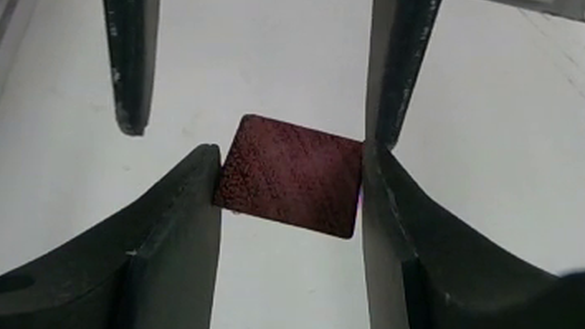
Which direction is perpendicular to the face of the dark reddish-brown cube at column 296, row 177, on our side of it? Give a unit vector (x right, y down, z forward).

(0.14, -0.65, -0.75)

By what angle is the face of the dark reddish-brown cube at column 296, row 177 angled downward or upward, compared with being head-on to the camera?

40 degrees up

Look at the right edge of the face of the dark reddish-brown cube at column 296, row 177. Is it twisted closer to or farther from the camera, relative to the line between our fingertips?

farther

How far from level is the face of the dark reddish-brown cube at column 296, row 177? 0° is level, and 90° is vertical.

11 degrees

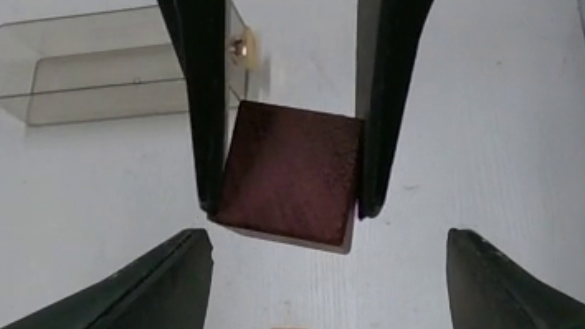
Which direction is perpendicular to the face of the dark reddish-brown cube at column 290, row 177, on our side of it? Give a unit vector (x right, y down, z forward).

(-0.12, -0.22, -0.97)

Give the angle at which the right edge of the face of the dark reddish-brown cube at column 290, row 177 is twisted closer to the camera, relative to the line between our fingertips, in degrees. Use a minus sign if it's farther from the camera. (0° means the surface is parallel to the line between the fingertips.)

2

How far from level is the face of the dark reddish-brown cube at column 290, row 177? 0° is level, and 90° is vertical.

12 degrees

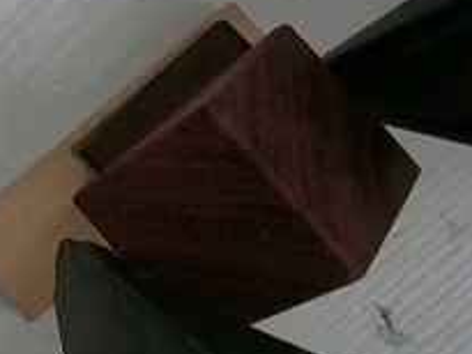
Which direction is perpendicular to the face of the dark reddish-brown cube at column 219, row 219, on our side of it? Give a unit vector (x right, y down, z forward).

(-0.33, 0.42, -0.85)

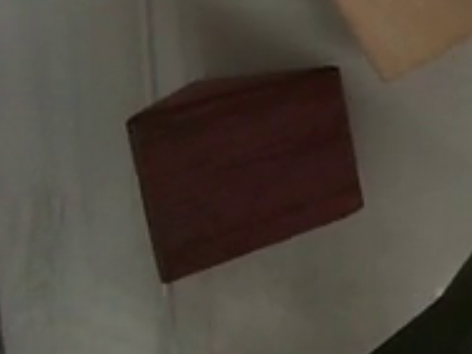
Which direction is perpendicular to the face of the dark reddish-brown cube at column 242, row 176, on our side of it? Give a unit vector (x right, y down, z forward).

(0.15, 0.25, -0.96)

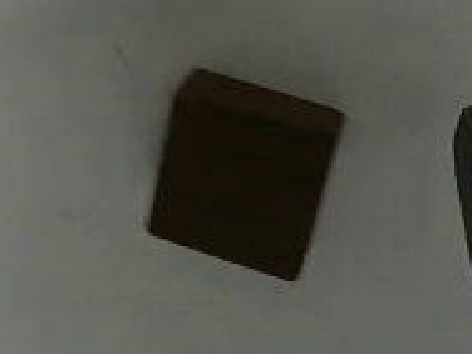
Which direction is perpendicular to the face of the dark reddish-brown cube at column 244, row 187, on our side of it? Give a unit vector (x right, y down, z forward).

(-0.21, 0.37, -0.91)

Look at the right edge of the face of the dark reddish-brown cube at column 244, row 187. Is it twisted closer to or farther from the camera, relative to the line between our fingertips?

closer

